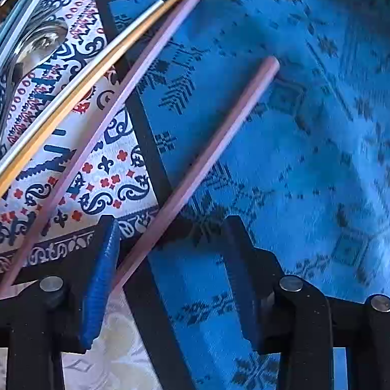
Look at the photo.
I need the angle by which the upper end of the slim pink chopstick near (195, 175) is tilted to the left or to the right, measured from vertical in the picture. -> to the right by 36°
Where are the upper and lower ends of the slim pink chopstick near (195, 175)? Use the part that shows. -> (276, 58) and (110, 289)
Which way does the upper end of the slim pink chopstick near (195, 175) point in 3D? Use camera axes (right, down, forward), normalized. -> x=0.58, y=-0.81, z=0.05
